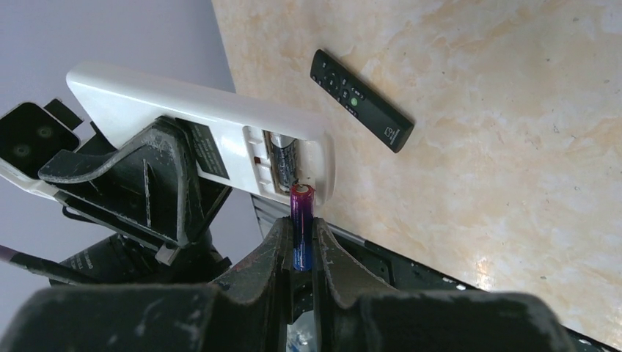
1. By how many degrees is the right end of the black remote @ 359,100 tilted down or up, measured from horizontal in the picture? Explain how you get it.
Ends: right 408,141; left 310,59
Result: down by 40 degrees
